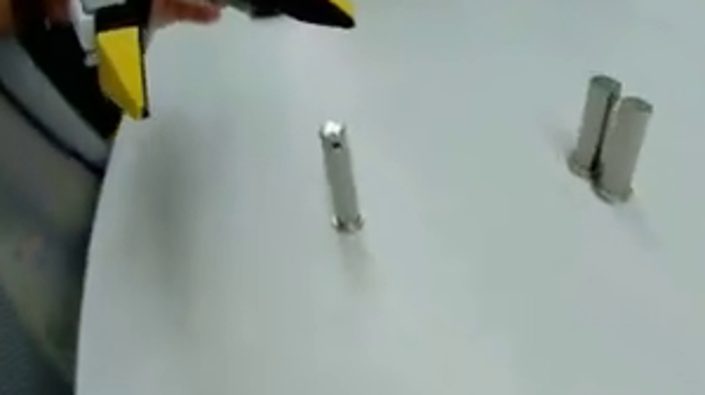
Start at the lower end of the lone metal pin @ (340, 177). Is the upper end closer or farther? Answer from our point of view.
closer
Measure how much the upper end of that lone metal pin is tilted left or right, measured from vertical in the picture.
10 degrees left
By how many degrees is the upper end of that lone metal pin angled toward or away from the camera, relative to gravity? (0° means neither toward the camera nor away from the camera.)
0 degrees
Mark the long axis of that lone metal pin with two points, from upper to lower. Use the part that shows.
(331, 122) and (350, 233)
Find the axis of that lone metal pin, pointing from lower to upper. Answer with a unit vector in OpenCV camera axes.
x=-0.13, y=-0.75, z=-0.65
